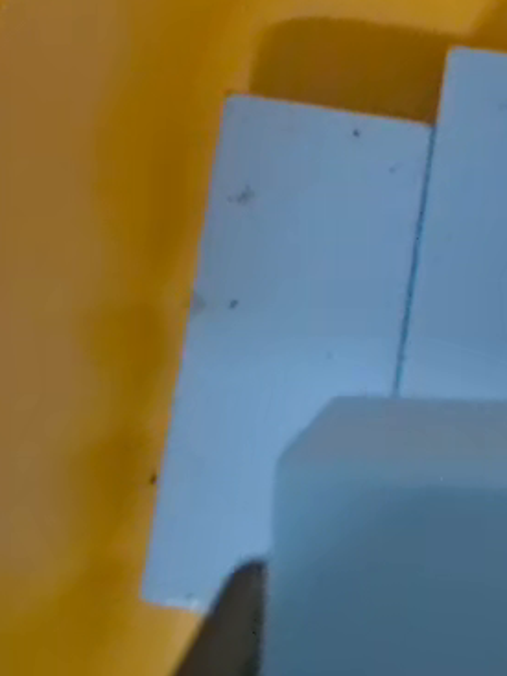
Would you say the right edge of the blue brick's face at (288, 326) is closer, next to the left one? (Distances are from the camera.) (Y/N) Y
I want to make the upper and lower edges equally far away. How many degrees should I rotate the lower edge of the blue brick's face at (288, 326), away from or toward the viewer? turn it toward the viewer by 7°
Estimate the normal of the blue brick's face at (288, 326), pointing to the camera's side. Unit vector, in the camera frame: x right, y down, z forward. [-0.24, 0.12, -0.96]
